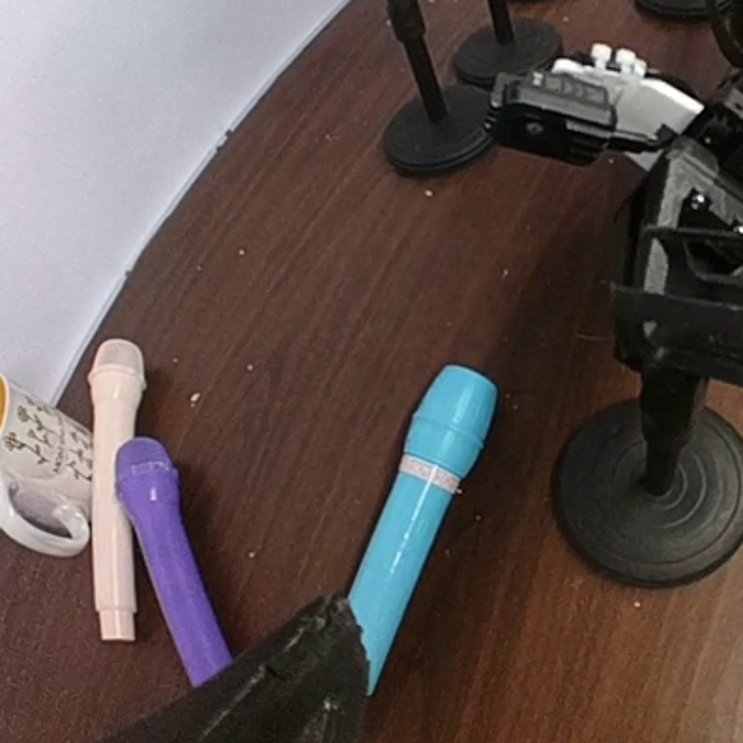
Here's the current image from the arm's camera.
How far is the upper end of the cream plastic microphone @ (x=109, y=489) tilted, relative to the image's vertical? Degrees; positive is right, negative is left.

1

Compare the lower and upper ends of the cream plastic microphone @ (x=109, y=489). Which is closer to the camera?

the lower end

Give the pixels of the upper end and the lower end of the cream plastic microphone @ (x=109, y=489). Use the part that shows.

(x=119, y=340) and (x=116, y=640)

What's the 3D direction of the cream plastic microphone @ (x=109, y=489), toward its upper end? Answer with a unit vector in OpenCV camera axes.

x=-0.10, y=-0.88, z=0.46

